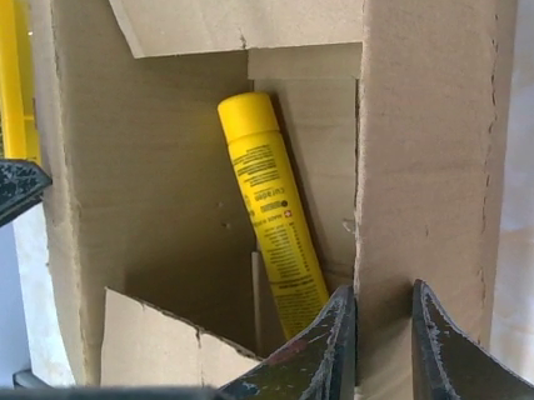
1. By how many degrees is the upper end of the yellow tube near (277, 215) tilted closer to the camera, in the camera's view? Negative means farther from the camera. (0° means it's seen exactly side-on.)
-4
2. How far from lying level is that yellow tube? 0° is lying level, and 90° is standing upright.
3°
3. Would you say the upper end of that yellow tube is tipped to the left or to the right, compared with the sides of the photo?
Left
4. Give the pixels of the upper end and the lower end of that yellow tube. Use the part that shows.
(241, 94) and (312, 331)
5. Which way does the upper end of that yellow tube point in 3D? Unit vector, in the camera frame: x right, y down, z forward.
x=-0.27, y=-0.96, z=0.10
